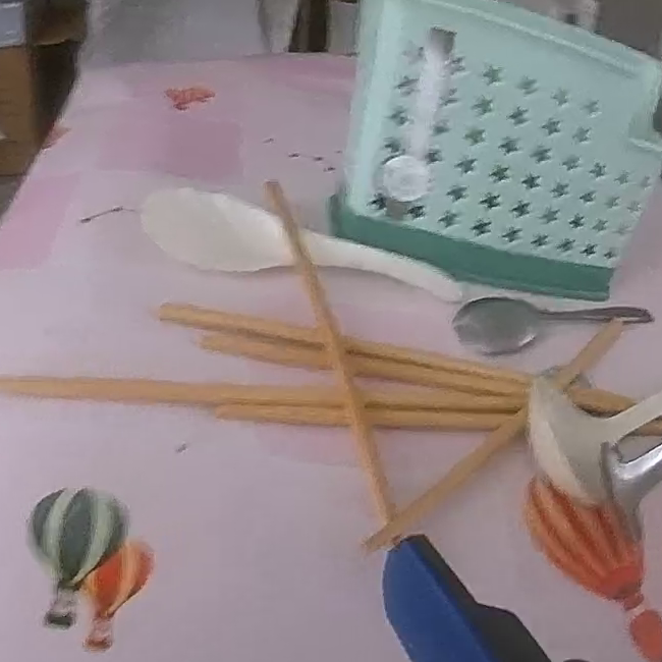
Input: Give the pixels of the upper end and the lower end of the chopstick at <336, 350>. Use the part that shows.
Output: <271, 180> and <389, 524>
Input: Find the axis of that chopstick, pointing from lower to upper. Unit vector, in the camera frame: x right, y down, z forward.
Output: [-0.25, -0.70, 0.67]
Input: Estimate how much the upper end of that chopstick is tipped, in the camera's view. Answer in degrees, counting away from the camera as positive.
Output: 44
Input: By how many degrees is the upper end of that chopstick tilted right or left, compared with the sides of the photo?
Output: Left by 19°.
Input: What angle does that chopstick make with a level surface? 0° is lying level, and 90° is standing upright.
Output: 2°.
